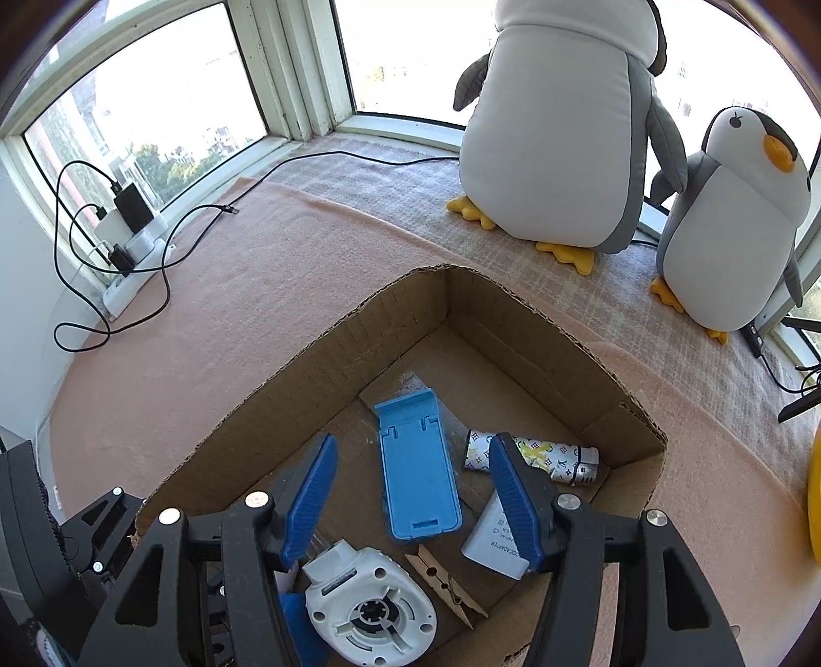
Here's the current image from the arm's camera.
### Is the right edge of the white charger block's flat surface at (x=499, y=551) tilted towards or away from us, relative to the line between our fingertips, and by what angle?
Towards by 4 deg.

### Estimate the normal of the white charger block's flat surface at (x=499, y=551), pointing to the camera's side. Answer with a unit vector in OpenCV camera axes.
[-0.08, -0.48, -0.87]

